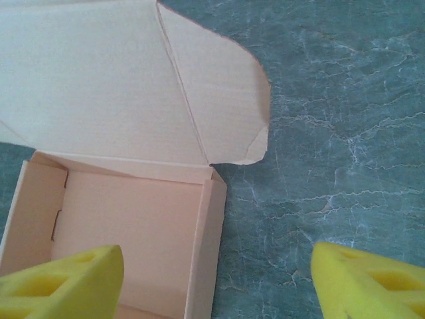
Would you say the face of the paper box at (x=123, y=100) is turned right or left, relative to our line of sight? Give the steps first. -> Normal (right, down, forward): [-0.22, 0.82, -0.52]
Result: left
